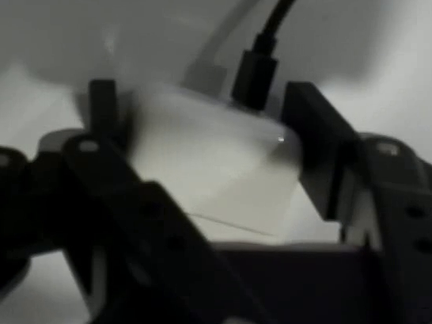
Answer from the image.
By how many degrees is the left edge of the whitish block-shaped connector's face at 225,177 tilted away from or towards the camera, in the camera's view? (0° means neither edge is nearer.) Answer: Towards the camera by 13 deg.
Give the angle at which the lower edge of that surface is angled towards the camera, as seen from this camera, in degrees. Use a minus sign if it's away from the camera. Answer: -23
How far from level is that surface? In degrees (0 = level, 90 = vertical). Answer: 4 deg.
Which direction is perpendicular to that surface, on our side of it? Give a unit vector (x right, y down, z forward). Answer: x=0.19, y=0.36, z=-0.91
